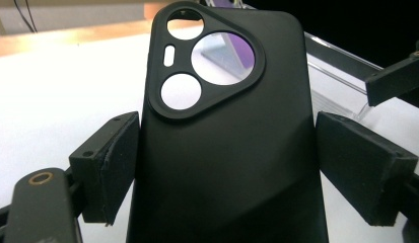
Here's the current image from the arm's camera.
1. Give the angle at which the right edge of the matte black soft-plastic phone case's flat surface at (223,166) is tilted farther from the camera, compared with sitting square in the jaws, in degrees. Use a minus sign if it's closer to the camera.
2
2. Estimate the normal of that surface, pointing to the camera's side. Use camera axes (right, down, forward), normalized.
x=0.06, y=-0.15, z=-0.99
